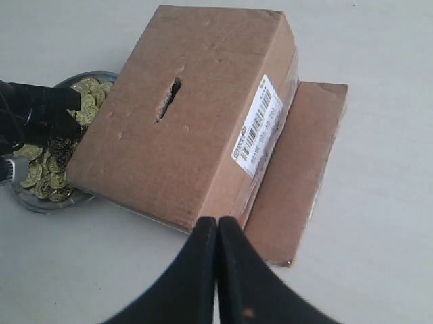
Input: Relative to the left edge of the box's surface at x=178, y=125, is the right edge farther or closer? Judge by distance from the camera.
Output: closer
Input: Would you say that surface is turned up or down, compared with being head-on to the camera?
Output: up
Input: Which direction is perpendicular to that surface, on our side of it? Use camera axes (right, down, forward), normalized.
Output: x=-0.31, y=-0.38, z=-0.87
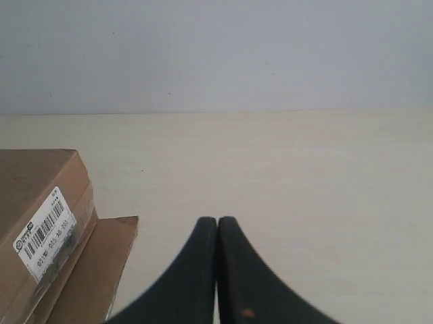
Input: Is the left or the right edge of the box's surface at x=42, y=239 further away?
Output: right
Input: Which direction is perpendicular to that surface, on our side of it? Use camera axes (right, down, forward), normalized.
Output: x=0.98, y=-0.12, z=-0.13
